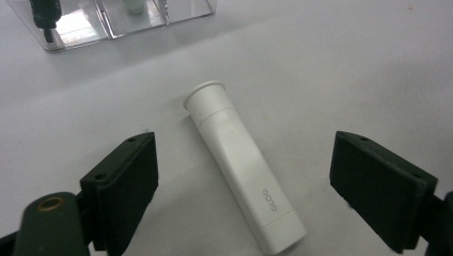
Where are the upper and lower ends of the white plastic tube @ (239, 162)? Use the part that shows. (197, 85) and (287, 248)
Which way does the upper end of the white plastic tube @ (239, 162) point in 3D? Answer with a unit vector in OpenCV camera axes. [-0.46, -0.82, 0.33]
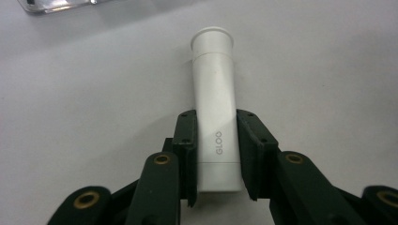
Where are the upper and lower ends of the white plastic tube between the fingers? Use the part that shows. (211, 27) and (220, 191)
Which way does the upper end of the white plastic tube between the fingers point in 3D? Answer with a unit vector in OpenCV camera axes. [-0.03, -0.95, 0.30]
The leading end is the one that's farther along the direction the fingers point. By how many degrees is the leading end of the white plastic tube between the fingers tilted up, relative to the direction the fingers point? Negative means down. 55
